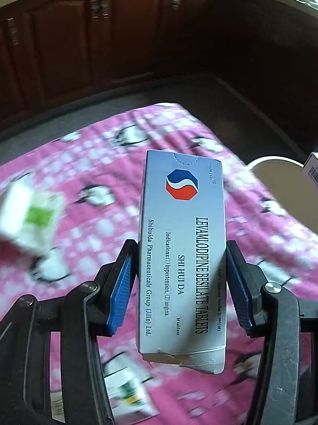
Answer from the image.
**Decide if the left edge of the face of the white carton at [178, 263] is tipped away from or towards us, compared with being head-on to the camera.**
towards

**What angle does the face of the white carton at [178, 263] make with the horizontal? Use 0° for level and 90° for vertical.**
11 deg

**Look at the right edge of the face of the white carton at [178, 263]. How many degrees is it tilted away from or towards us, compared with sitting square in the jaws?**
away by 9 deg

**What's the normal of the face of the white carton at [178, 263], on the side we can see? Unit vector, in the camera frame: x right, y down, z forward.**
(0.08, -0.29, -0.95)

